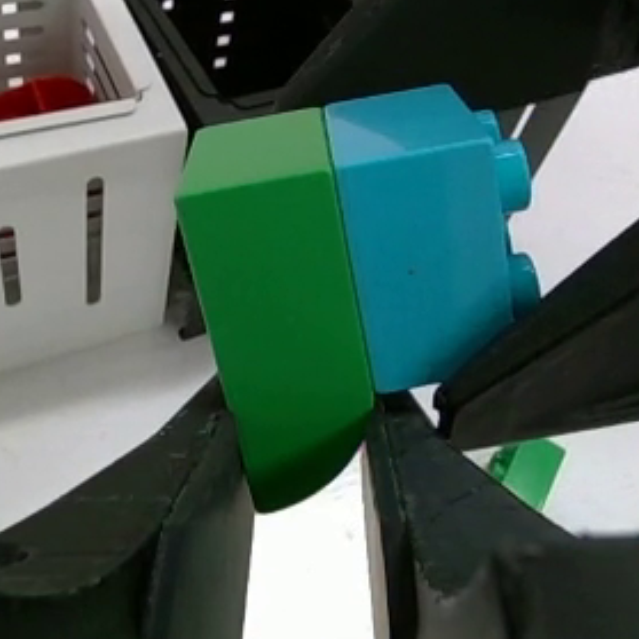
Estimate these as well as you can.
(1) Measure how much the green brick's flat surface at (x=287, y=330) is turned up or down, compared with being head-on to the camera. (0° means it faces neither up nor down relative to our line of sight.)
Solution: 30 deg down
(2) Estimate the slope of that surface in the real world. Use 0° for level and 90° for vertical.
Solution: 62 deg
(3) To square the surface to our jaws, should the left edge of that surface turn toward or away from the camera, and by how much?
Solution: turn it 4 deg away from the camera
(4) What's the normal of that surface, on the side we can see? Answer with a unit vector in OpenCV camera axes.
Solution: x=0.04, y=0.49, z=-0.87
